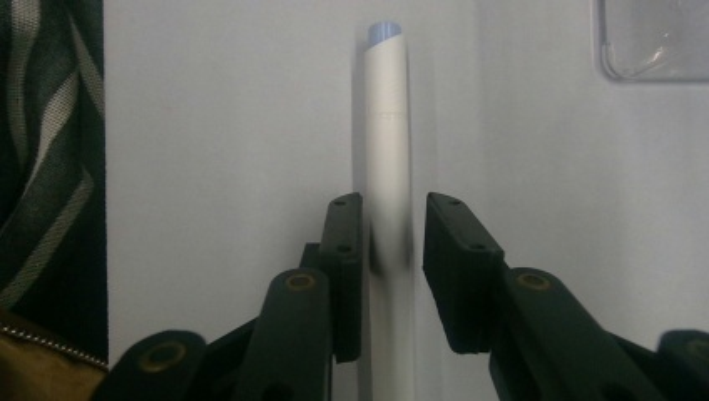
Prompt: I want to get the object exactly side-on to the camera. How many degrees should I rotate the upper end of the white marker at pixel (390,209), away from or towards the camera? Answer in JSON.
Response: {"turn": "towards", "degrees": 5}

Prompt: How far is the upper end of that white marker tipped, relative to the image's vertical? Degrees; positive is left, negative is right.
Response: 2

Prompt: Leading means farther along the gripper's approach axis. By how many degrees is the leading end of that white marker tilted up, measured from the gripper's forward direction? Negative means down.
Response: 67

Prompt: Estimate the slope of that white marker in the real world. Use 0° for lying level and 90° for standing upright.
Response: 4°

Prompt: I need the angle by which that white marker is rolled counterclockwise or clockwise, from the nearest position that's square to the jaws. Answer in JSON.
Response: {"direction": "counterclockwise", "degrees": 1}

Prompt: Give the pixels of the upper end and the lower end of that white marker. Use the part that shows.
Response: (384,22) and (395,400)

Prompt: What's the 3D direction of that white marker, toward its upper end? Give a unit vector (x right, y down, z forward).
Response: x=-0.02, y=-1.00, z=0.09

